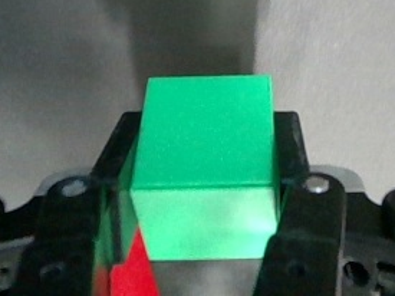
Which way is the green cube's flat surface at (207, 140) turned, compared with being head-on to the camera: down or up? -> Up
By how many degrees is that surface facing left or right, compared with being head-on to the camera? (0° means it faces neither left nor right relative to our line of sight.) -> Left by 4 degrees
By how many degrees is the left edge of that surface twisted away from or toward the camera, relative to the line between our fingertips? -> 0 degrees
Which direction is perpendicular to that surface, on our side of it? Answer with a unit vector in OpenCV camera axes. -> x=-0.07, y=-0.58, z=-0.81
